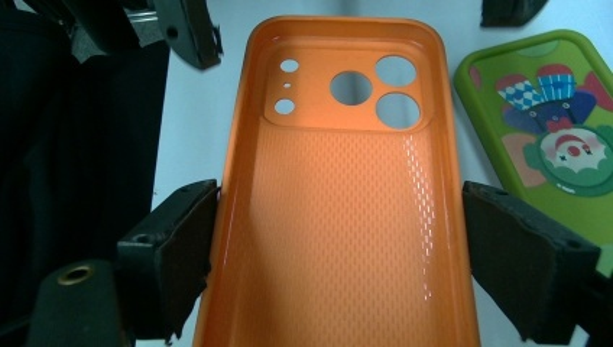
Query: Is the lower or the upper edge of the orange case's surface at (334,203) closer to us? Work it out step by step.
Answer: Normal (right, down, forward): [-0.04, -0.35, -0.94]
Result: The lower edge
